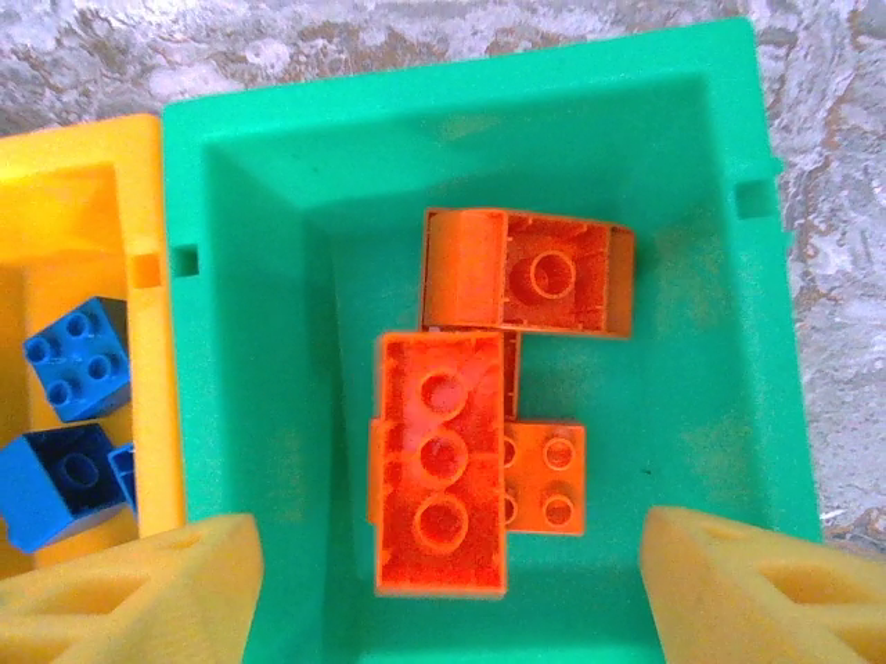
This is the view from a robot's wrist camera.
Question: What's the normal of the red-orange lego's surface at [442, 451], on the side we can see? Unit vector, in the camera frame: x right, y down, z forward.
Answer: x=-0.11, y=-0.07, z=-0.99

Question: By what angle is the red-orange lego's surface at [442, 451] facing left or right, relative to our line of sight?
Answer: 6° left.

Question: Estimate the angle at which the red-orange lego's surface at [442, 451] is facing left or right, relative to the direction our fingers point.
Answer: 6° left.

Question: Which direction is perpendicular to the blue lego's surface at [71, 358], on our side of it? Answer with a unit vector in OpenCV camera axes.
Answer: x=-0.07, y=-0.06, z=-1.00

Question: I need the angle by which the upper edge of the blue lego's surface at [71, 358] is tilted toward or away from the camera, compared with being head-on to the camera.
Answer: 1° away from the camera.

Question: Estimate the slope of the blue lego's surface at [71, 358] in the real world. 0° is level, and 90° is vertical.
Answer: 3°.

